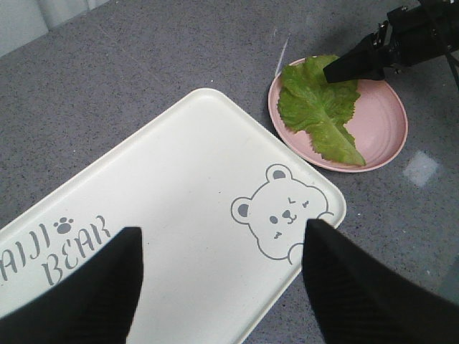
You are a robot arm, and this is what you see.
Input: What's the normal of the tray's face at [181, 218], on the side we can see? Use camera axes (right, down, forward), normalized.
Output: x=0.12, y=-0.44, z=-0.89
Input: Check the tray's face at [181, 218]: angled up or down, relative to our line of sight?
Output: up
